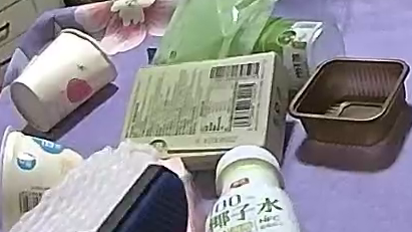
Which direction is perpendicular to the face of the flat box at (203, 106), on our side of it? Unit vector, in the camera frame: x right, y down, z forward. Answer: (-0.46, -0.45, -0.77)
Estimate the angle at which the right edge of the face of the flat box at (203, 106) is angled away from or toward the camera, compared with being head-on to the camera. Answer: toward by 31 degrees
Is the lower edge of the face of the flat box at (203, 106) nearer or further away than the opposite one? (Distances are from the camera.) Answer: nearer
